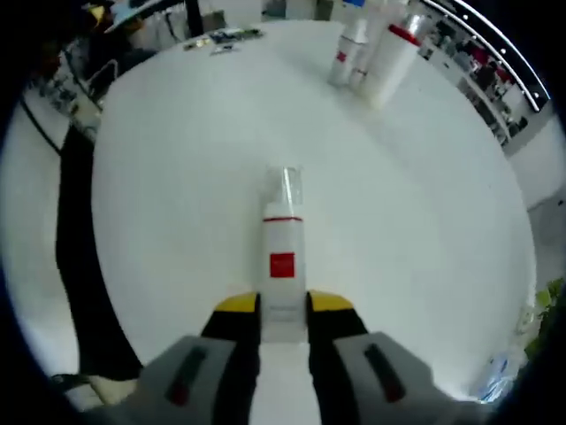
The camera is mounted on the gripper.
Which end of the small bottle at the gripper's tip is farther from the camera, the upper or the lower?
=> upper
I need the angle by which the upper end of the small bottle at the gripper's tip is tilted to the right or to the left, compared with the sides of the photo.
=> 1° right
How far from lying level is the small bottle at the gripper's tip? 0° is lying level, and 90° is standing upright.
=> 3°
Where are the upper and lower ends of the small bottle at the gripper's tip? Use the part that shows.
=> column 285, row 167 and column 281, row 342
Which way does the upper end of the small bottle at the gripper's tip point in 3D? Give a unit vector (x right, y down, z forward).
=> [0.03, -0.93, 0.36]
